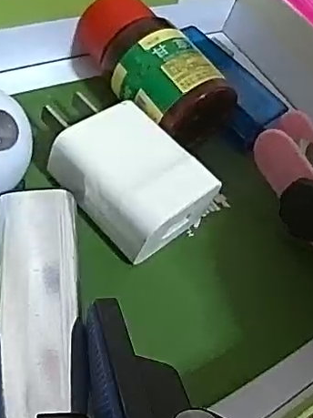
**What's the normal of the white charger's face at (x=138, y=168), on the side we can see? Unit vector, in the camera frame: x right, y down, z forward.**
(0.29, -0.58, -0.76)

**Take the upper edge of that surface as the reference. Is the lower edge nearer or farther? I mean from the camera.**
nearer

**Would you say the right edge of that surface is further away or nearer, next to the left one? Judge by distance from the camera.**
further away

